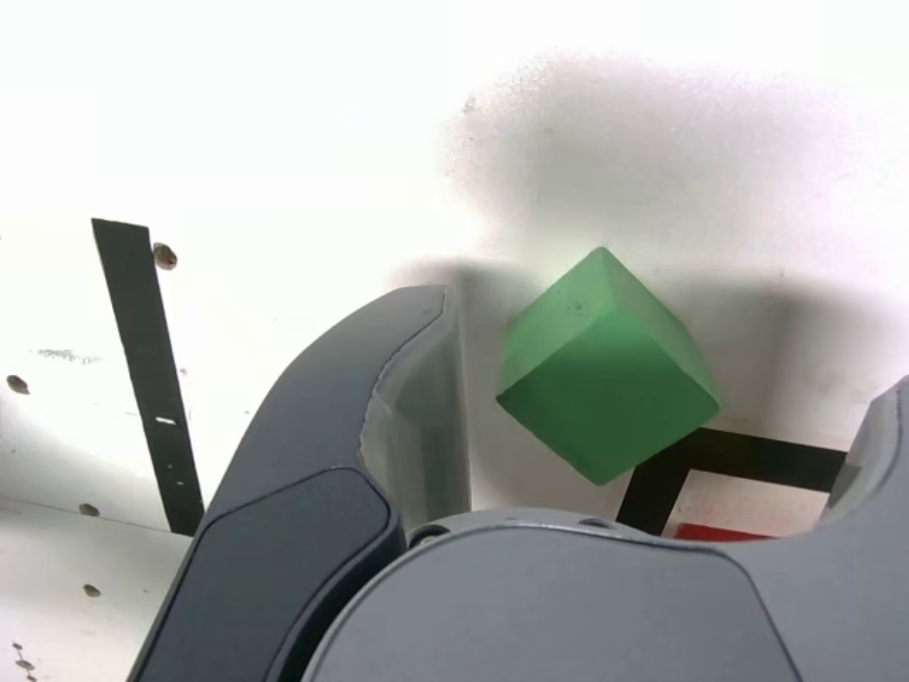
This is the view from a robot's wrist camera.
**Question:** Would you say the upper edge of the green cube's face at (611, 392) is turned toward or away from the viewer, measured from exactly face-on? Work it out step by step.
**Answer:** Normal (right, down, forward): [-0.14, 0.48, -0.87]
Result: toward

